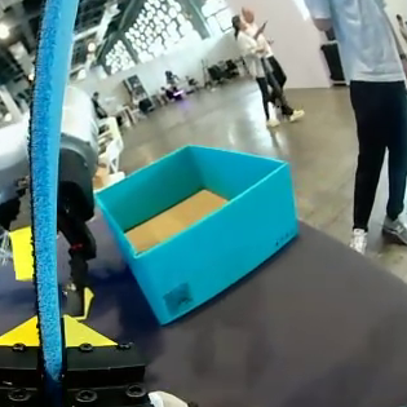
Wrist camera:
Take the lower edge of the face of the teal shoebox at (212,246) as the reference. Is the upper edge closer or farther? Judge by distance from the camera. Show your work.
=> Normal (right, down, forward): x=0.52, y=0.26, z=-0.81
Result: Closer
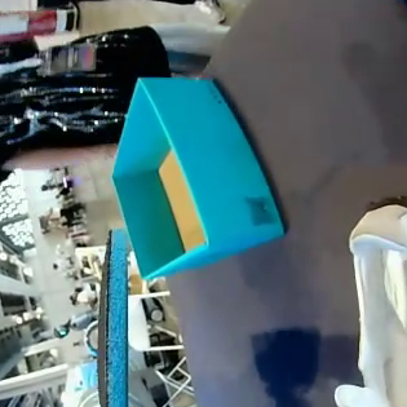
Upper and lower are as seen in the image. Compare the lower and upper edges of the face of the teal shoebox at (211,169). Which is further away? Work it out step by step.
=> Normal (right, down, forward): x=0.43, y=-0.39, z=-0.81
Result: Upper
